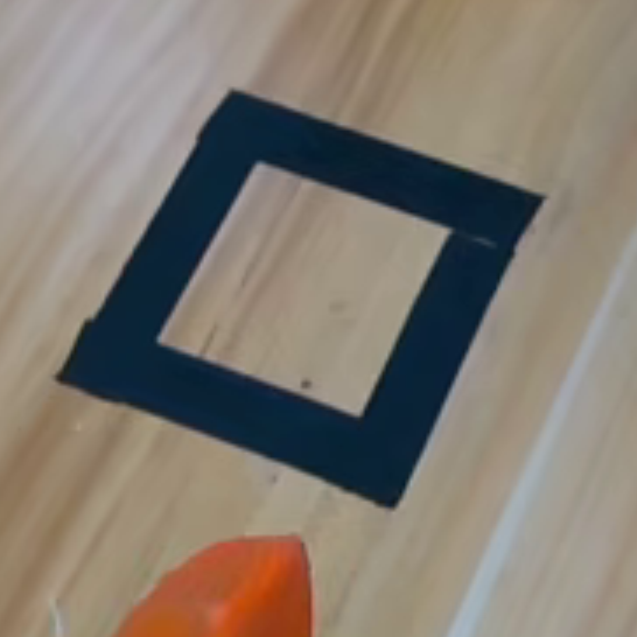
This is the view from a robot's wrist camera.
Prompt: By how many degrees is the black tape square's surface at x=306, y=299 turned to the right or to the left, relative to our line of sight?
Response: 15 degrees to the left

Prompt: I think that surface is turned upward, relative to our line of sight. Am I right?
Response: yes

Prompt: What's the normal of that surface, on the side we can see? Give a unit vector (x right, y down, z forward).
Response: (-0.22, -0.46, -0.86)

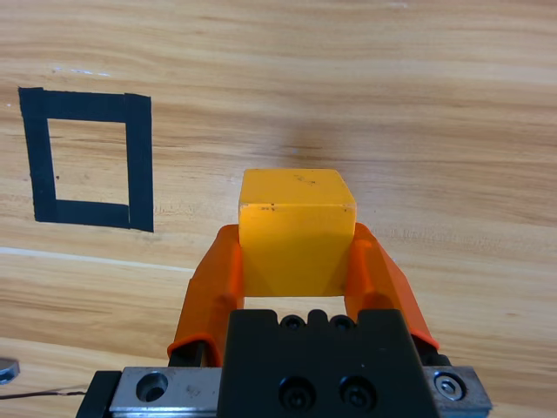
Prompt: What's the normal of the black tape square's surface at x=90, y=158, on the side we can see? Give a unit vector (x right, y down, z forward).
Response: (-0.10, 0.25, -0.96)

